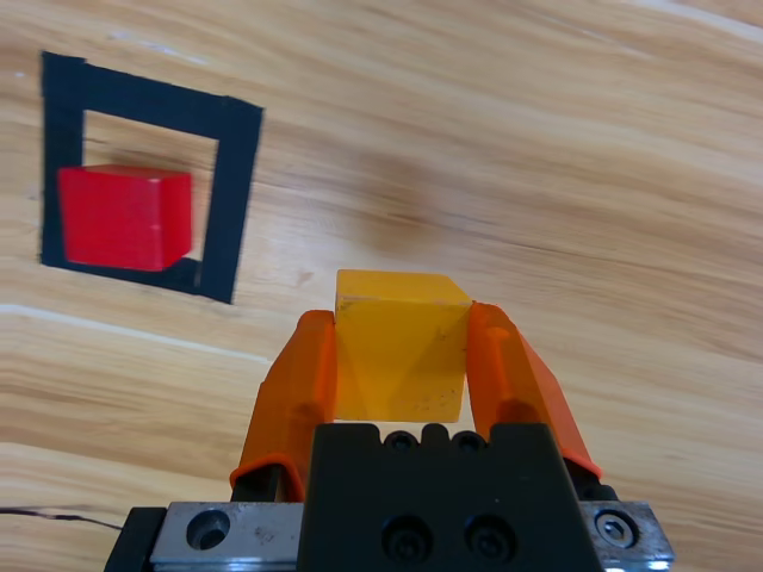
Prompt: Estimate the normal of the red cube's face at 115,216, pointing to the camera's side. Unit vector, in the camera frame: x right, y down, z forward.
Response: (0.05, 0.35, -0.94)

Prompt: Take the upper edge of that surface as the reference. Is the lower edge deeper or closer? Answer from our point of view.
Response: deeper

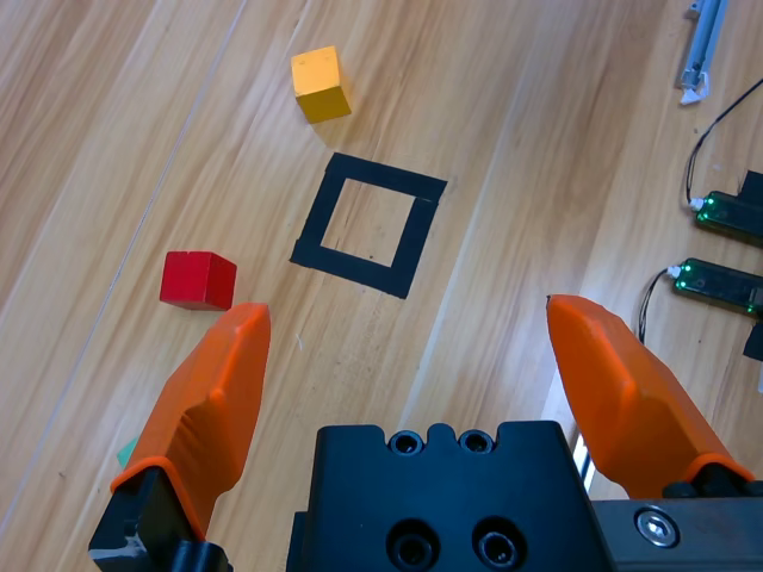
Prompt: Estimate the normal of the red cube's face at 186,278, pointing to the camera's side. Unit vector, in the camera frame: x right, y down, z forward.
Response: (-0.22, -0.23, -0.95)

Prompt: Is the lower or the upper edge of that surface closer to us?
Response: lower

